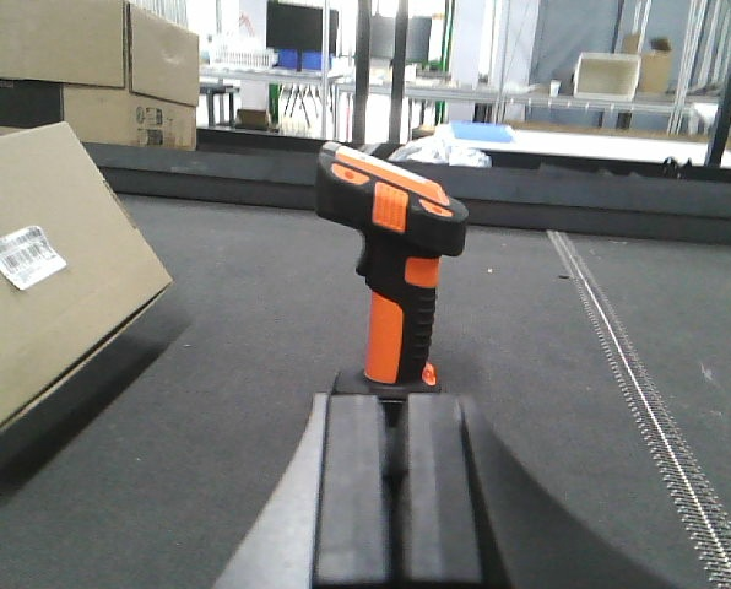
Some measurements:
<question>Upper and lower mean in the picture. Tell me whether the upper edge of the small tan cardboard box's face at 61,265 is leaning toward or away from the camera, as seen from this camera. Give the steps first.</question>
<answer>Normal (right, down, forward): [0.87, -0.36, -0.33]
Result: away from the camera</answer>
